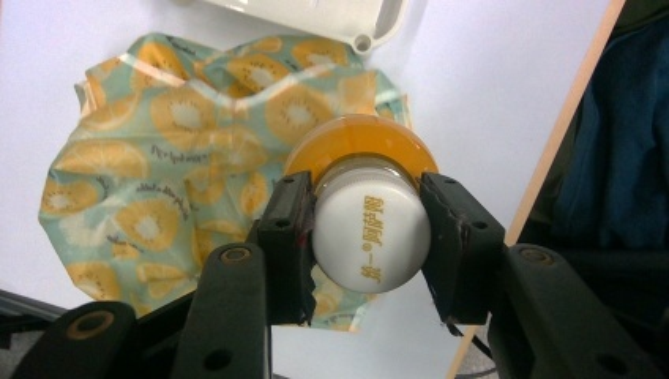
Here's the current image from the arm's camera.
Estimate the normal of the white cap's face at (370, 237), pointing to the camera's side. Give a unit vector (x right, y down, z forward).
x=-0.01, y=0.20, z=-0.98
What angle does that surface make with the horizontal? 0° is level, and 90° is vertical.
3°.
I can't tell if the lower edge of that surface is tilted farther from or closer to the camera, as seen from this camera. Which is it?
Farther.
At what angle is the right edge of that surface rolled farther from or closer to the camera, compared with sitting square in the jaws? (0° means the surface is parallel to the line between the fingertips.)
0°.
